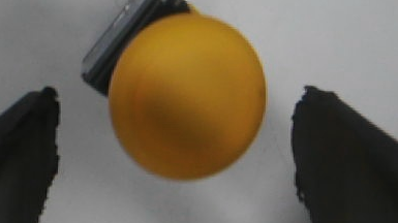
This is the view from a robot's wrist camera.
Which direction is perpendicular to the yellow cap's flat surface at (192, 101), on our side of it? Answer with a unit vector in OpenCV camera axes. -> (0.28, 0.23, -0.93)
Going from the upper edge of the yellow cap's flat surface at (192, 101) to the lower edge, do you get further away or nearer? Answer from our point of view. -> further away
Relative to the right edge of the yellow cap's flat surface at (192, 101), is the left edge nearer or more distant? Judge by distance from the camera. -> nearer
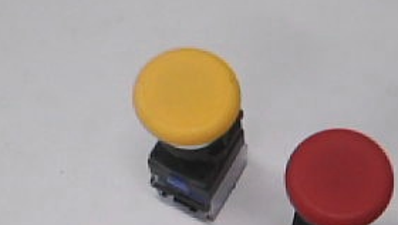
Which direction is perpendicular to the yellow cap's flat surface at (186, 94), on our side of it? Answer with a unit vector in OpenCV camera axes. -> (-0.06, -0.52, -0.86)
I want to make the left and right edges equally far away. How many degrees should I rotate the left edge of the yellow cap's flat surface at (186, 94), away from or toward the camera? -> turn it toward the camera by 5°
